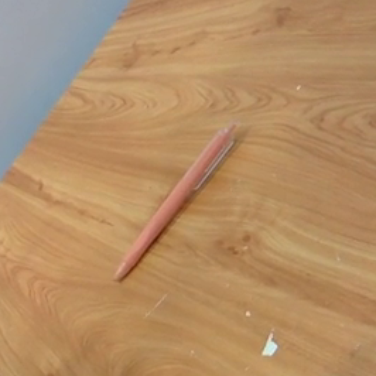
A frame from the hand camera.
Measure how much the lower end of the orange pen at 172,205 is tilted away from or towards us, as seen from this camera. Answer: 9 degrees towards
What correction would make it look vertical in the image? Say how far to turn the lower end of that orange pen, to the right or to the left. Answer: turn it 39 degrees right
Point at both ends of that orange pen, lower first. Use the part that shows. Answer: 114,278 and 236,124
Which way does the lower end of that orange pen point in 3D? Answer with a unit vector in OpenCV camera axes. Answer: [-0.58, 0.79, -0.20]
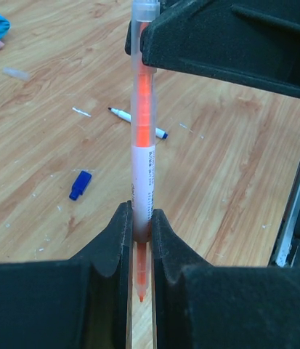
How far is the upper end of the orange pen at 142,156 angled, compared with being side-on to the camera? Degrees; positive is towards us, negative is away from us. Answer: 25
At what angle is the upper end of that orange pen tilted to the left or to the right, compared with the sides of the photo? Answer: 1 degree left
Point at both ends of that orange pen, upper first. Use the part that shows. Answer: 139,0 and 144,301
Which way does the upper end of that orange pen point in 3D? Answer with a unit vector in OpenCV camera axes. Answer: [0.00, -0.92, -0.39]
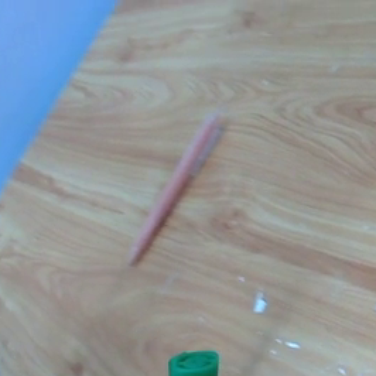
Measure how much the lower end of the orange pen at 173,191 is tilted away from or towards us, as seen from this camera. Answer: 11 degrees towards
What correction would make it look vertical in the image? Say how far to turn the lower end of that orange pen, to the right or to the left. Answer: turn it 31 degrees right
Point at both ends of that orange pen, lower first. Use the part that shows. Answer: 128,263 and 220,114
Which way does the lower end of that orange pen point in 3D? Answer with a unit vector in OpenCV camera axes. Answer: [-0.52, 0.83, -0.20]
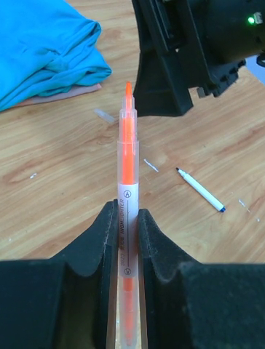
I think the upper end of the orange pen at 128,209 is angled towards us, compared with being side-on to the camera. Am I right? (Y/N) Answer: Y
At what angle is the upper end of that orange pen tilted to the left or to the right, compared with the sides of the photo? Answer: 0 degrees
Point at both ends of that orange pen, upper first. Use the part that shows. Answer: 128,82 and 128,347
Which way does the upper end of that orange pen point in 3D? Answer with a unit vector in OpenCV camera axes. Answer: [0.00, -0.98, -0.18]
